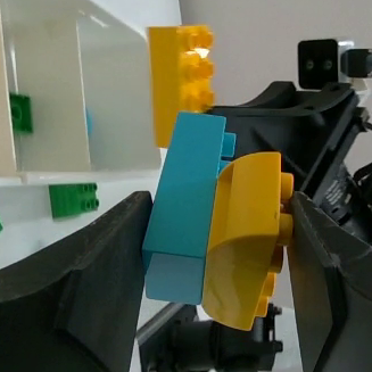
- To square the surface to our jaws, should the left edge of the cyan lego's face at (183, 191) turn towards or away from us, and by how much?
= Turn it away from us by 5 degrees
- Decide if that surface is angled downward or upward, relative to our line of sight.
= Upward
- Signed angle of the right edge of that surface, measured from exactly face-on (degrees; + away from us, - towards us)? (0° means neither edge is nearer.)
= -1
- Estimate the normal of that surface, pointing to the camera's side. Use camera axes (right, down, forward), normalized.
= (-0.01, -0.68, -0.73)
